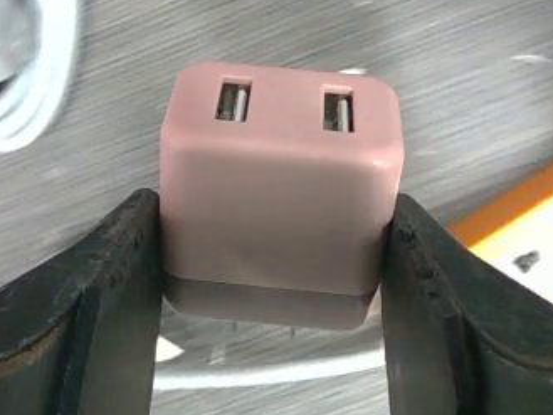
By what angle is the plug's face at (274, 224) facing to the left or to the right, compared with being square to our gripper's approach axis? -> 3 degrees to the left
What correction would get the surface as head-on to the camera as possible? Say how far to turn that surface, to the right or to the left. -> turn it 5 degrees to the right
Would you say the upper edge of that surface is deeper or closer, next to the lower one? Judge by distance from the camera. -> closer
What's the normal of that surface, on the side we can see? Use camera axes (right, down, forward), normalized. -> [-0.06, 0.64, -0.77]
